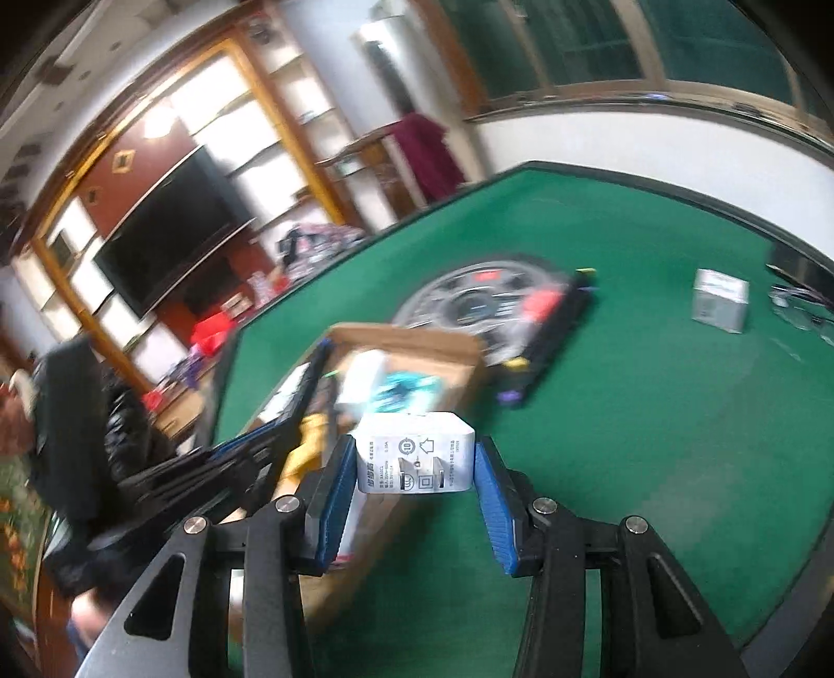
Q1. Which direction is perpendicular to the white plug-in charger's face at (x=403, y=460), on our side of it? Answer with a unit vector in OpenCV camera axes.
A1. [-0.15, -0.35, -0.92]

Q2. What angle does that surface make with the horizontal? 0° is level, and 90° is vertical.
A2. 32 deg

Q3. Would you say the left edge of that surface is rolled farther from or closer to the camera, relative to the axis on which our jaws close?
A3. farther

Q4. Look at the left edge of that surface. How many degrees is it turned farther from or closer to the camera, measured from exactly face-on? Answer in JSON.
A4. {"direction": "farther", "degrees": 11}

